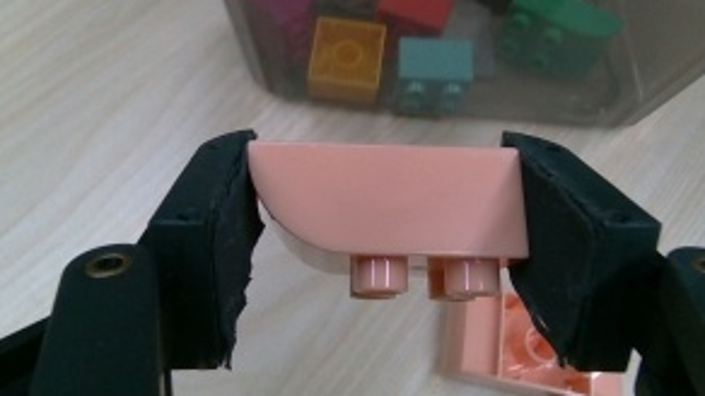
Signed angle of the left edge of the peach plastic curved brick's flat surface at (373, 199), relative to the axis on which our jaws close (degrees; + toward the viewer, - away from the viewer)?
-1
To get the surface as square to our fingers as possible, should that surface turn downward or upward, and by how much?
turn it 33° down
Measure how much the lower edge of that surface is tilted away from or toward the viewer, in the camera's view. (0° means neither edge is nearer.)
9° toward
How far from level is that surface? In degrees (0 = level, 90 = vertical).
14°
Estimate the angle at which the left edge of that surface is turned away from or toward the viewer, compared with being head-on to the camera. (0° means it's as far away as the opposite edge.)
3° toward
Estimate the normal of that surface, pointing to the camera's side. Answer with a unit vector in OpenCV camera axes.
x=0.02, y=-0.15, z=-0.99
